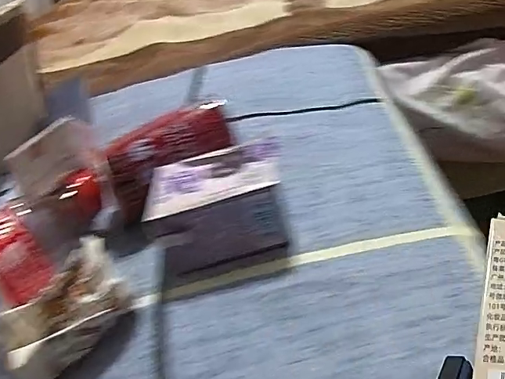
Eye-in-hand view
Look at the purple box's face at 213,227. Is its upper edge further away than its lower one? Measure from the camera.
no

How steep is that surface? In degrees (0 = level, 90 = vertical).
85 degrees

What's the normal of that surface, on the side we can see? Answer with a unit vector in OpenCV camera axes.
(0.00, 0.50, -0.86)

